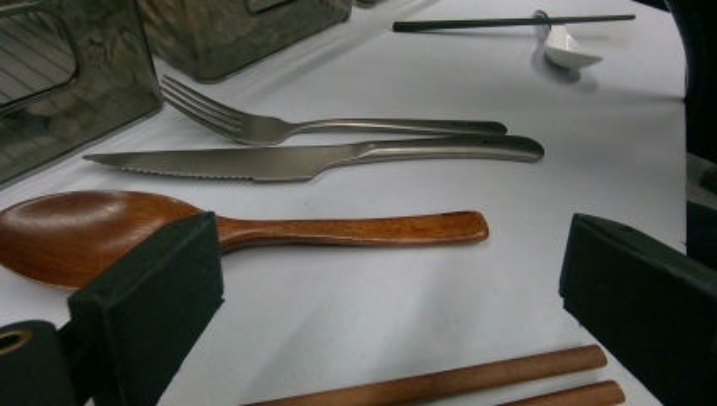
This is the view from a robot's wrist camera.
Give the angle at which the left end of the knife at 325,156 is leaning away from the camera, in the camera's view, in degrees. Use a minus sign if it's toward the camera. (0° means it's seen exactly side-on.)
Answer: -17
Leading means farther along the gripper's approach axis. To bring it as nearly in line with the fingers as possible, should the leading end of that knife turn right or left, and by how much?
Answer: turn it 72° left
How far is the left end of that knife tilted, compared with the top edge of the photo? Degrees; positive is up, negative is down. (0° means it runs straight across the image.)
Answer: -4
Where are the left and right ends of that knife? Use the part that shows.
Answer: 85,172 and 543,142
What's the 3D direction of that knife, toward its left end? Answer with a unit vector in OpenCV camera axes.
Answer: [-0.95, 0.10, -0.28]
